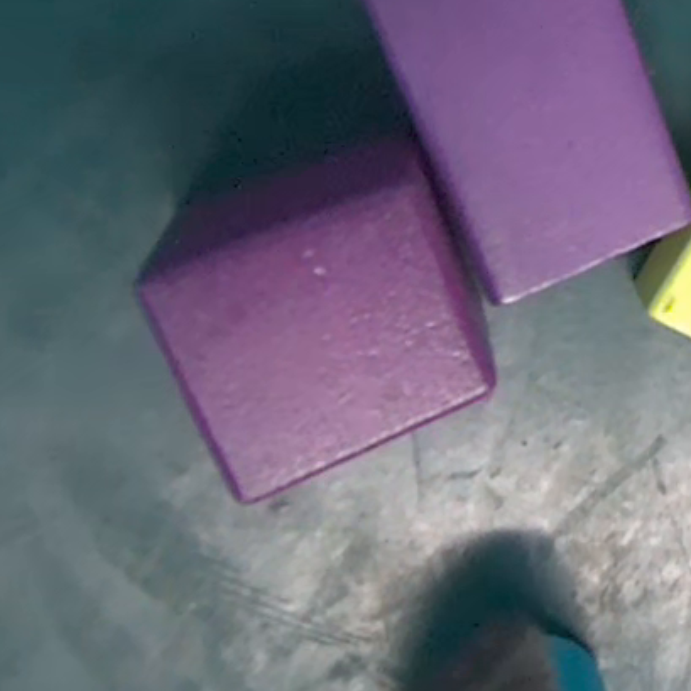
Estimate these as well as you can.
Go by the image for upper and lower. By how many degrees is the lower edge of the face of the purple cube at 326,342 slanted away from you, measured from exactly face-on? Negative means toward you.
20
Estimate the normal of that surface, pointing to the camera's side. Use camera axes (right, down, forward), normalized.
[-0.01, 0.35, -0.94]
